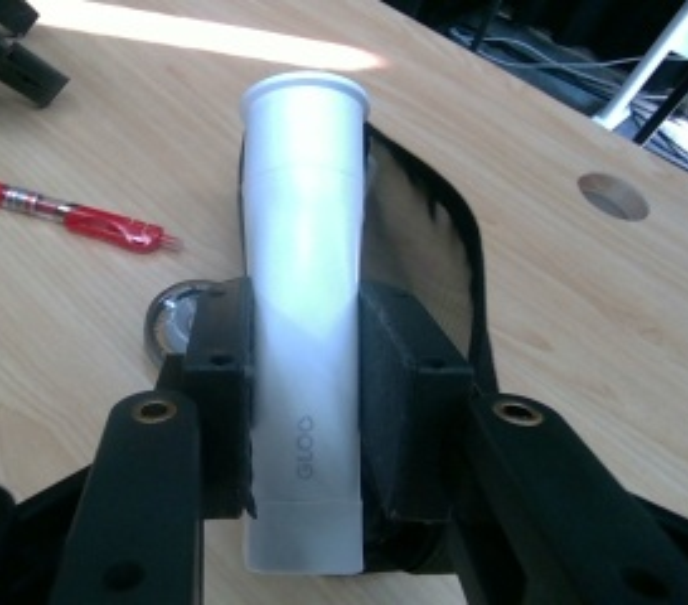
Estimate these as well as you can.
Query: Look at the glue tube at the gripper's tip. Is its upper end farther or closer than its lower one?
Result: Farther
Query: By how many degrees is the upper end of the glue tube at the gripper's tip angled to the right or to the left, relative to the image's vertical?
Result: 0°
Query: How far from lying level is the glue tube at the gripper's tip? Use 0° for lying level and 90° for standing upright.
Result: 27°
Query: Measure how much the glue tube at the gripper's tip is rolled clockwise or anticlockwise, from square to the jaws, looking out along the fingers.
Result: Clockwise by 1°
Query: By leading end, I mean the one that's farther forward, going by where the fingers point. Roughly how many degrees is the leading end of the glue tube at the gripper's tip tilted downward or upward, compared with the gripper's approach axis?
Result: Up by 62°
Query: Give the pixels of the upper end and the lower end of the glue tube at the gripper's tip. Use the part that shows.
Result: (304, 73) and (305, 573)
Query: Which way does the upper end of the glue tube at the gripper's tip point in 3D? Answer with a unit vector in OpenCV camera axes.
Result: (-0.01, -0.98, 0.17)
